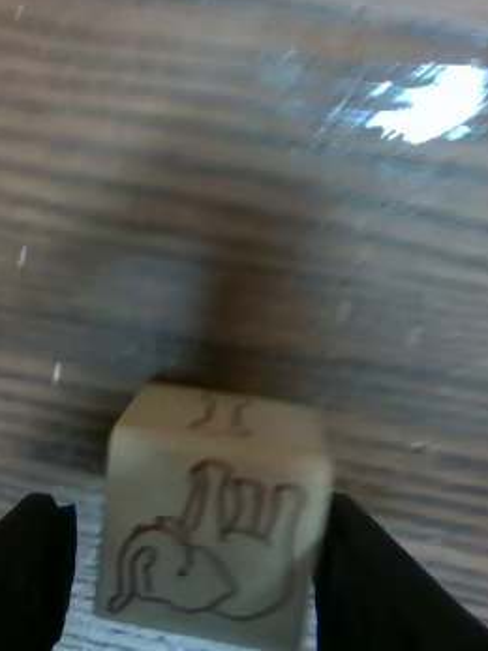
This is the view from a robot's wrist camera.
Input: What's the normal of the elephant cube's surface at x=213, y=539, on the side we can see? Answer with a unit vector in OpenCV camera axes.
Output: (-0.02, 0.04, -1.00)
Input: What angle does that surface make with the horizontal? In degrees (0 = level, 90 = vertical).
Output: 5 deg.
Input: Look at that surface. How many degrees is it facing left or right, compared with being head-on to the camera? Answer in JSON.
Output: {"direction": "left", "degrees": 4}
